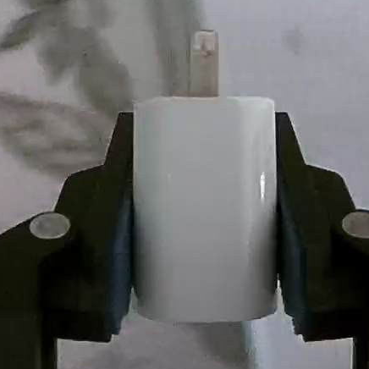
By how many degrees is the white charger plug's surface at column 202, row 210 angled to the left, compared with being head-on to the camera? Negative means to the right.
0

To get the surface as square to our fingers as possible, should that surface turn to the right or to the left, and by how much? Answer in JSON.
{"turn": "right", "degrees": 1}

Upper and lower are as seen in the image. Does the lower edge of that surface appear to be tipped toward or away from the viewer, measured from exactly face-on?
away

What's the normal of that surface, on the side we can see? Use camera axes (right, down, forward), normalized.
[-0.03, 0.09, -1.00]

